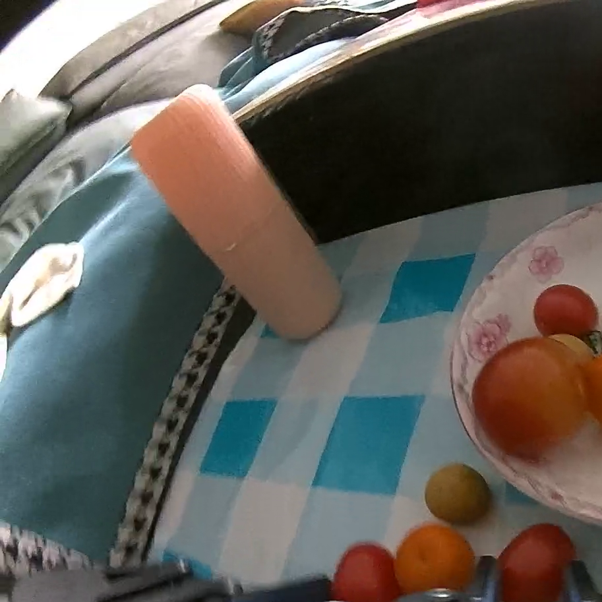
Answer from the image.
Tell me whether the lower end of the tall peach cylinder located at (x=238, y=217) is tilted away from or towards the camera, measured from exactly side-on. Away.
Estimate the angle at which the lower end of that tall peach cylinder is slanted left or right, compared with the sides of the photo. 33° right.
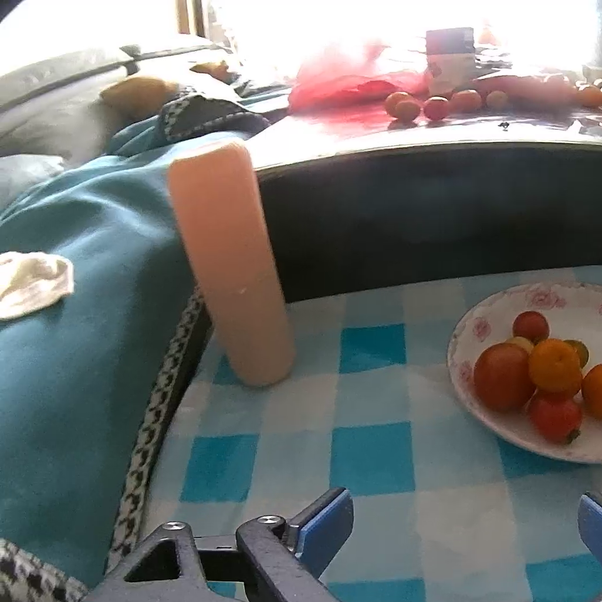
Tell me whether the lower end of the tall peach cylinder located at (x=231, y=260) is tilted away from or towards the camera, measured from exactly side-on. Away.
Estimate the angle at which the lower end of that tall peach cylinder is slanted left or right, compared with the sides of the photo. 17° right.
